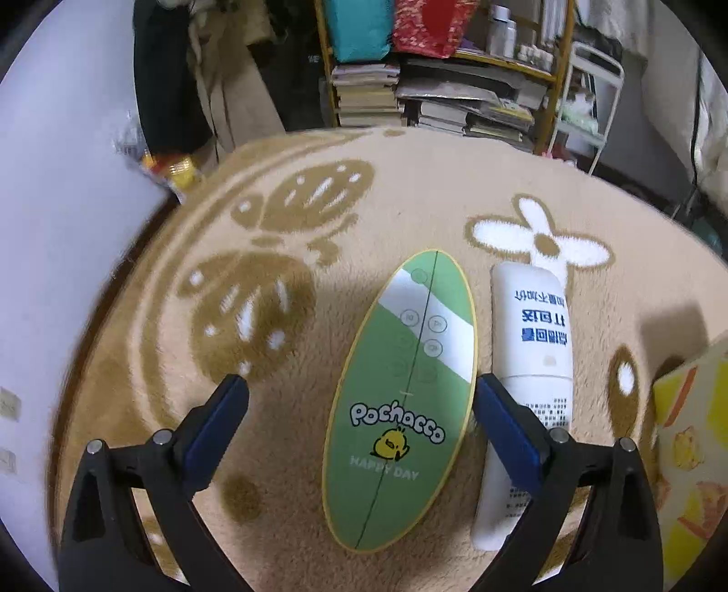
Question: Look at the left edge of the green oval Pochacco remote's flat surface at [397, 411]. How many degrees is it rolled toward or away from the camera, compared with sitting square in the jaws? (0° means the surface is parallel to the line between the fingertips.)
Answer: away by 7 degrees

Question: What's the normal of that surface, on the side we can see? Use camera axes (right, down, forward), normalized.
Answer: (-0.10, -0.52, -0.85)

